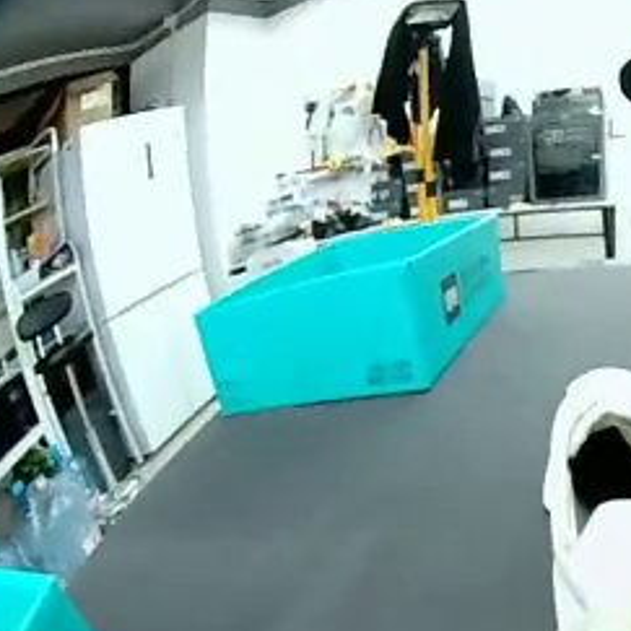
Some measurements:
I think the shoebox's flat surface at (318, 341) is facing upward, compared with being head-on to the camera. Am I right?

Nope.

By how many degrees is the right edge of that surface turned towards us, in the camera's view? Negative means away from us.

30

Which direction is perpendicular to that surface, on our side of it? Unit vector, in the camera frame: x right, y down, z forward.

[-0.49, 0.31, -0.82]

